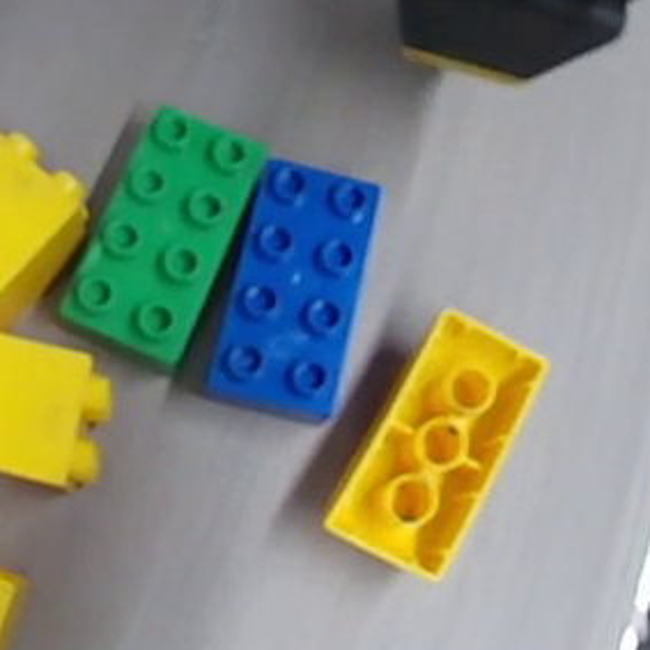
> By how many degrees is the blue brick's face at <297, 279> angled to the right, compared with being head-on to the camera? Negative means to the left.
7
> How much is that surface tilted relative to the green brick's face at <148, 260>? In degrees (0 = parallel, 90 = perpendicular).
1 deg
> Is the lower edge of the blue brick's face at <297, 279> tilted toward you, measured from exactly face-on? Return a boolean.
True
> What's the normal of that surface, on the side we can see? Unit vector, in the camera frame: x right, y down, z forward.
(0.15, -0.23, -0.96)
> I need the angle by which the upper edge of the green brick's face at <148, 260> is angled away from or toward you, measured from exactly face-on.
17 deg away from me
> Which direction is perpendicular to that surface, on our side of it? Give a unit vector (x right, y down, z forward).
(0.16, -0.24, -0.96)
